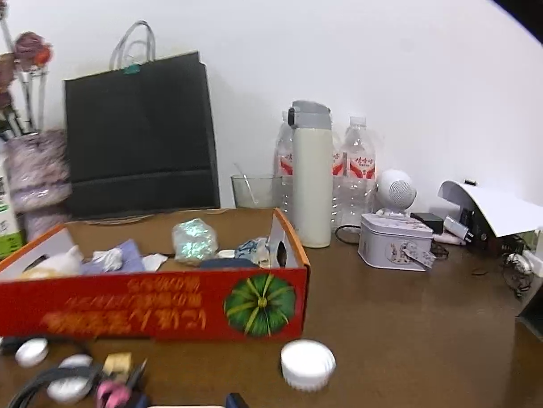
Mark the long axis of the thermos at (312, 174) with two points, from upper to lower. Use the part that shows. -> (310, 101) and (309, 248)
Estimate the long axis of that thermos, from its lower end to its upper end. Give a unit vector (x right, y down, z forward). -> [0.01, -0.98, -0.20]
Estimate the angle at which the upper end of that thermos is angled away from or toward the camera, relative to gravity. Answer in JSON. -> {"direction": "none", "degrees": 0}
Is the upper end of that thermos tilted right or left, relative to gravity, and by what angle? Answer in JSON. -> {"direction": "right", "degrees": 1}
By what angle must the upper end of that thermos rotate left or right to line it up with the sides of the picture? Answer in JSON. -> {"turn": "none", "degrees": 0}
